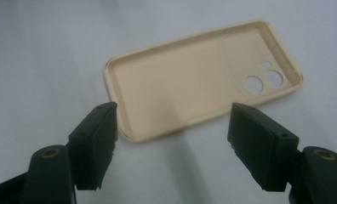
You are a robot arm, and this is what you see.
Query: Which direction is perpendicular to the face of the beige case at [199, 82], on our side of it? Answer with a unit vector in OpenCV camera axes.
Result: x=0.07, y=-0.31, z=-0.95
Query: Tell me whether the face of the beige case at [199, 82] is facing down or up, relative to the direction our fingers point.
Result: up
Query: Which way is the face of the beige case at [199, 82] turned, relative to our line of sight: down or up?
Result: up
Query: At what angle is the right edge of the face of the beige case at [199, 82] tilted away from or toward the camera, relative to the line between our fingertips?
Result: 0°
